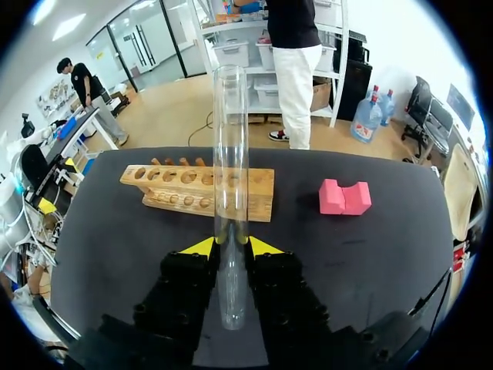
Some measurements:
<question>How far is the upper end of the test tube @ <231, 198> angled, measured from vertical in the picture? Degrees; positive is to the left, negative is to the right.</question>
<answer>1</answer>
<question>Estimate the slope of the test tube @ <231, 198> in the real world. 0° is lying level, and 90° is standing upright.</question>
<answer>31 degrees</answer>
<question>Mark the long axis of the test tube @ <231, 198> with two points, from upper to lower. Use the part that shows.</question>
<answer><231, 65> and <234, 329></answer>
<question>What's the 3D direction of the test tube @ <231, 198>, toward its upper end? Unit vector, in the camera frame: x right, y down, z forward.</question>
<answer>x=-0.01, y=-1.00, z=0.03</answer>
